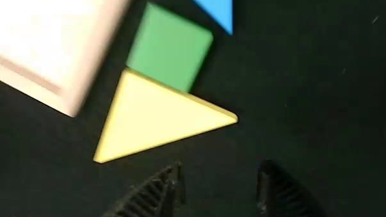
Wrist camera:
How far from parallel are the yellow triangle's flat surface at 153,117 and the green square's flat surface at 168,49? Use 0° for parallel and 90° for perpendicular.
1°
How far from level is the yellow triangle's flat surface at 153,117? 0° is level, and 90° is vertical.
2°
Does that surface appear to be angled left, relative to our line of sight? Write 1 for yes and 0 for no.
1
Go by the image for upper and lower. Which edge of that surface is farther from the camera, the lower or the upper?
The lower edge
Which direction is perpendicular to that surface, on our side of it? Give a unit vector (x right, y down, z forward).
x=-0.09, y=0.43, z=-0.90
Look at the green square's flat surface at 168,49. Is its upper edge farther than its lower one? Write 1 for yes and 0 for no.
0
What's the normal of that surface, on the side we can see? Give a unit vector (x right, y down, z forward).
x=-0.07, y=0.44, z=-0.90
